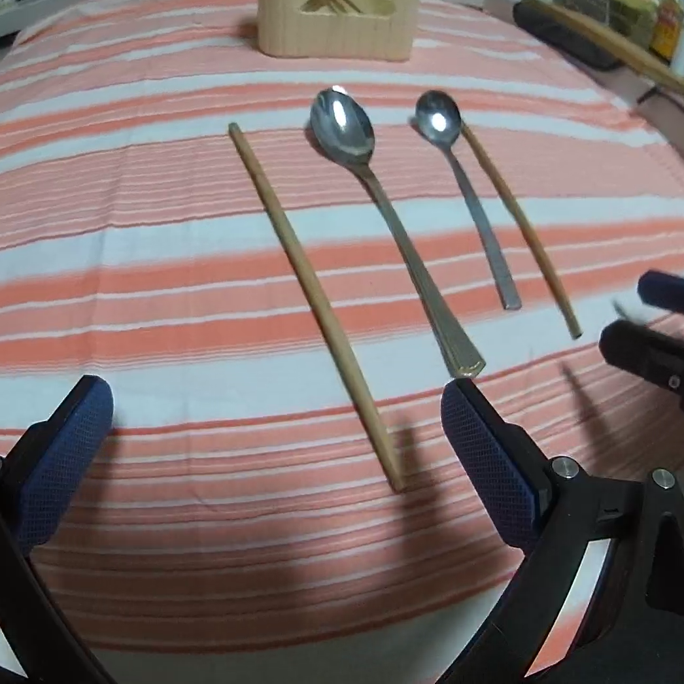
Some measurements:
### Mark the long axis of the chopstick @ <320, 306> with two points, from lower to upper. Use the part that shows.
<403, 490> and <232, 122>

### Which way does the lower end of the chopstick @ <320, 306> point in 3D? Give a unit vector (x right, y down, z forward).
x=0.39, y=0.83, z=-0.41

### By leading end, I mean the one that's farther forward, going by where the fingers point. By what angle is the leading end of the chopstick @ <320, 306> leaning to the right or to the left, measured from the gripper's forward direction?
21° to the left

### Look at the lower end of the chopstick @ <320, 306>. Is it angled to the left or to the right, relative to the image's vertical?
To the right

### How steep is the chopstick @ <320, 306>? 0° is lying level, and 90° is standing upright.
1°

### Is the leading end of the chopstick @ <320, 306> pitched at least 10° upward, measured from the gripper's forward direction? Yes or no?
Yes

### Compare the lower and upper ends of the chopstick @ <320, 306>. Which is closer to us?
The lower end

